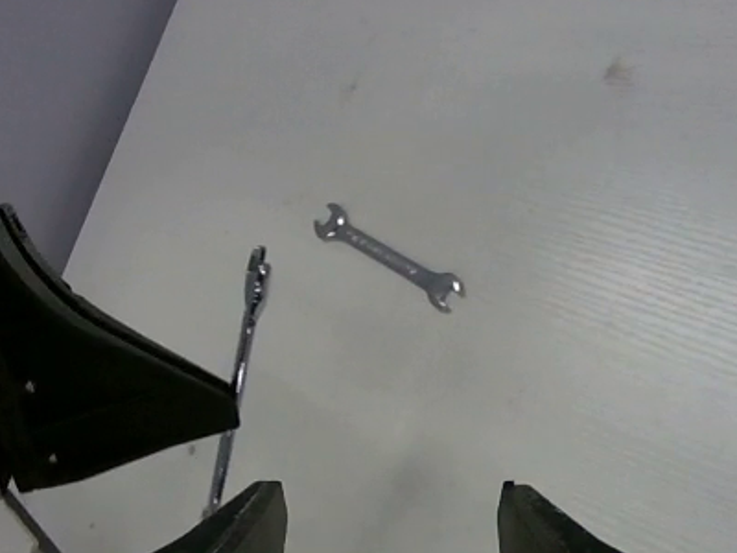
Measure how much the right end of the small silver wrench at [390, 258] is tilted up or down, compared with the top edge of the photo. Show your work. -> Ends: right [461, 300]; left [317, 215]
Result: 31 deg down
